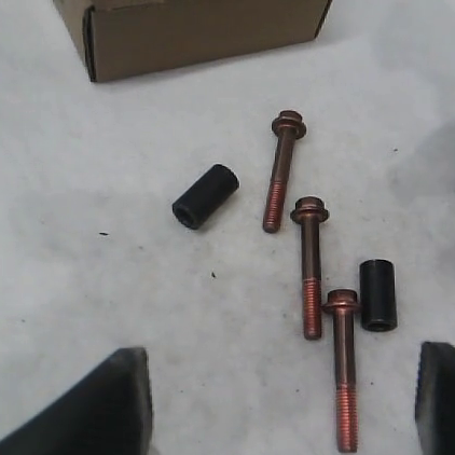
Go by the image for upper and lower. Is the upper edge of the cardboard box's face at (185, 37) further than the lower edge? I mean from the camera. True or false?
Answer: False.
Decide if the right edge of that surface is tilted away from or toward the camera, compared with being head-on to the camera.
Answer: Away.
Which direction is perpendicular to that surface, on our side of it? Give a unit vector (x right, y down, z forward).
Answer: x=0.41, y=0.85, z=-0.32
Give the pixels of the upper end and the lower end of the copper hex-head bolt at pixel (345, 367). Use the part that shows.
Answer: (342, 289) and (348, 452)
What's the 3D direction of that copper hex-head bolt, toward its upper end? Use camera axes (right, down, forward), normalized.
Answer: x=0.06, y=-0.91, z=0.40
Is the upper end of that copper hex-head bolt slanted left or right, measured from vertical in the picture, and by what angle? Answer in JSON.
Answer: {"direction": "left", "degrees": 2}
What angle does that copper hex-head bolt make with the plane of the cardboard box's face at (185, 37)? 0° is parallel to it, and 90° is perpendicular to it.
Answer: 63 deg.
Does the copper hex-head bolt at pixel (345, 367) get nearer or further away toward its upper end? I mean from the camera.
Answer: Further away.
